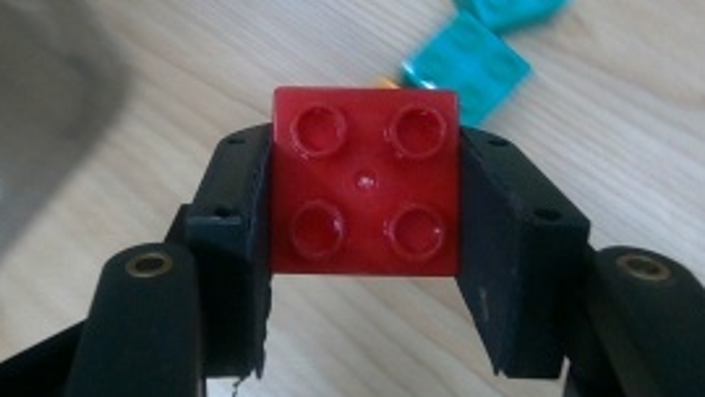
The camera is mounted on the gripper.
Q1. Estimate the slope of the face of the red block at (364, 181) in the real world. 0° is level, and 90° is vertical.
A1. 14 degrees

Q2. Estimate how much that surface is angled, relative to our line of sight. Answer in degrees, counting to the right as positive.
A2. 4

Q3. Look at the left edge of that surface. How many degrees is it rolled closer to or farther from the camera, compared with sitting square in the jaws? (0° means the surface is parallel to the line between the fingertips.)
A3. 3 degrees farther from the camera

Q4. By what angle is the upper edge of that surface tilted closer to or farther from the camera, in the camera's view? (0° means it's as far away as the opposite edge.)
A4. 2 degrees closer to the camera

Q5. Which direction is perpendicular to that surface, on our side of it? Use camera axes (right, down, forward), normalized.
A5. x=0.04, y=0.07, z=-1.00

